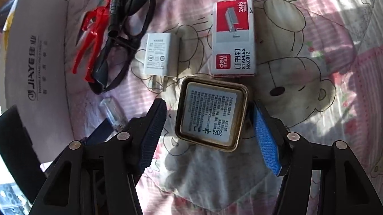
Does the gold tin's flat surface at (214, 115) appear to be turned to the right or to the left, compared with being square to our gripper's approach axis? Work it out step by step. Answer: Normal (right, down, forward): (-0.37, 0.12, -0.92)
Fingers: (0.07, -0.52, 0.85)
Result: Left.
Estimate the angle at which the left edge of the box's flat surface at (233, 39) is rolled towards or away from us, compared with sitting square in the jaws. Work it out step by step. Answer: Normal (right, down, forward): (-0.42, 0.11, -0.90)
Line between the fingertips: (1.00, 0.01, -0.08)
Result: 20 deg away.
